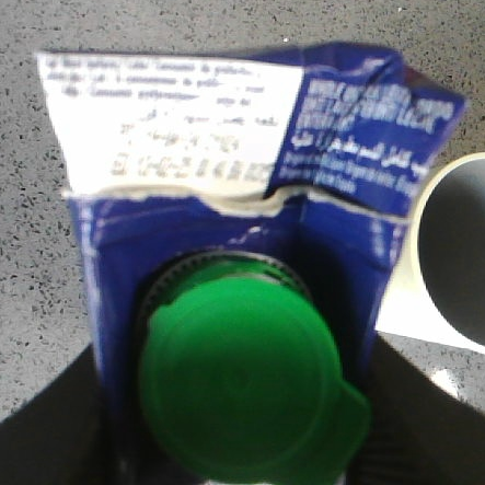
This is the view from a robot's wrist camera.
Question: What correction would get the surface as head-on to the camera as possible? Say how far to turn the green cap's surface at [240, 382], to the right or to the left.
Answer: Turn it 5 degrees to the left.

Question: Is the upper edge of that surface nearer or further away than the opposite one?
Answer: Nearer.

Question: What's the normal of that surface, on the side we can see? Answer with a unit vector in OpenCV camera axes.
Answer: x=0.08, y=0.16, z=-0.98

